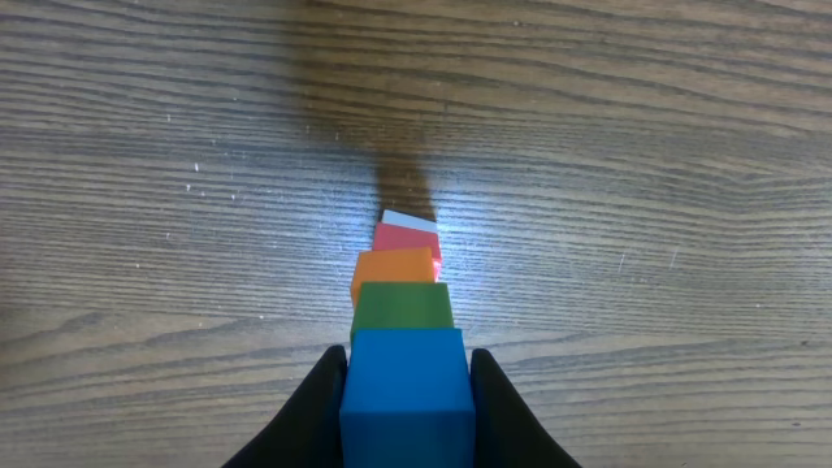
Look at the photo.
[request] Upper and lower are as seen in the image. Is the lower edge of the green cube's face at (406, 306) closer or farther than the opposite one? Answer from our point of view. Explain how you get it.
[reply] Normal (right, down, forward): [0.00, -0.88, -0.48]
Result: Closer.
